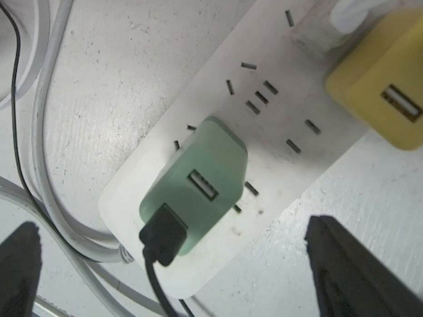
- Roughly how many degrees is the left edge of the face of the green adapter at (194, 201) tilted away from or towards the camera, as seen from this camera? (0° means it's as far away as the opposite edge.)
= away by 4 degrees
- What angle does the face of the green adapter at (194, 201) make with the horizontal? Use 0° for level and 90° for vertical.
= 6 degrees
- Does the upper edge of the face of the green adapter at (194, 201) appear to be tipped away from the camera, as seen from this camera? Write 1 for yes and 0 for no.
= 0
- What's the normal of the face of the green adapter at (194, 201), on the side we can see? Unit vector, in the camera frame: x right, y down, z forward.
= x=-0.01, y=0.28, z=-0.96
